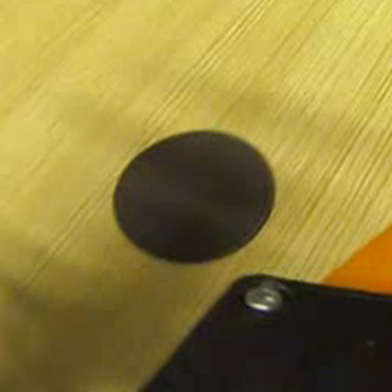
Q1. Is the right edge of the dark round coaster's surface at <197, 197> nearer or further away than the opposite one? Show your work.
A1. Normal (right, down, forward): (-0.49, -0.45, -0.75)
Result: Nearer.

